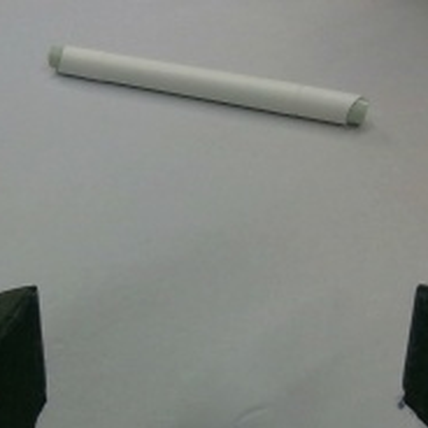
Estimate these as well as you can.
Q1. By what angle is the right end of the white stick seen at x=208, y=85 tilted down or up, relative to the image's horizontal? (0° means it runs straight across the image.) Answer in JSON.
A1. {"direction": "down", "degrees": 10}

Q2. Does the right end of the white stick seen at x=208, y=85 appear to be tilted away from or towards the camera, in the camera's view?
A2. towards

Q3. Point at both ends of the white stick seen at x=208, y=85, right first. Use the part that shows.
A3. x=367, y=114 and x=47, y=57

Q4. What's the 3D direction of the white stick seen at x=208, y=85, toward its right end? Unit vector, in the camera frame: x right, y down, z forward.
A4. (0.96, 0.23, -0.18)

